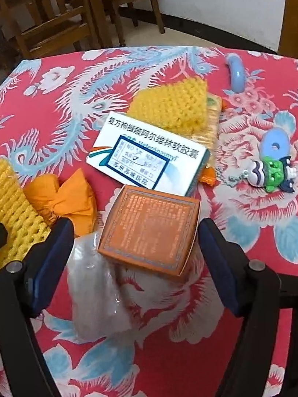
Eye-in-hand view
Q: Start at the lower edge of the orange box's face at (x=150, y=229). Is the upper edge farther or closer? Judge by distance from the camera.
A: Farther
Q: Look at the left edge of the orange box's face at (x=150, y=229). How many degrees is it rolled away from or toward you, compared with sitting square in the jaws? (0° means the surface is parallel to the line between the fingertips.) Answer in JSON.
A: {"direction": "away", "degrees": 10}
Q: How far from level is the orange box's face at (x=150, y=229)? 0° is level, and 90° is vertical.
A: 3 degrees
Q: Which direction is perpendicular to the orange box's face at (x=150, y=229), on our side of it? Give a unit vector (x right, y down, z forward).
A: x=-0.13, y=-0.41, z=-0.90
